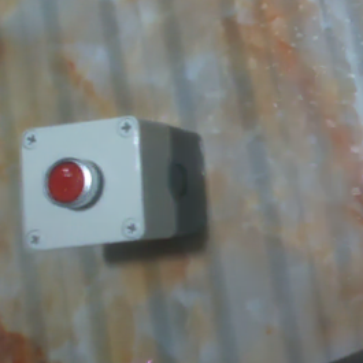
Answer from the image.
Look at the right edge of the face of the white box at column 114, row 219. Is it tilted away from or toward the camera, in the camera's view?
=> Toward the camera
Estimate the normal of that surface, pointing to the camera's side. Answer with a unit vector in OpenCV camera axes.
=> x=-0.43, y=-0.06, z=-0.90
